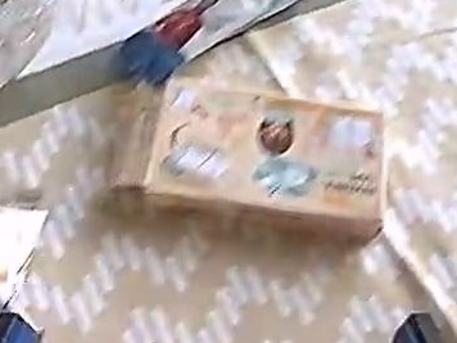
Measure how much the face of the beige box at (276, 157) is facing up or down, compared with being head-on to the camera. Up by 29 degrees
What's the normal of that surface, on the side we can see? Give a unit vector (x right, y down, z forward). (-0.01, -0.46, -0.89)
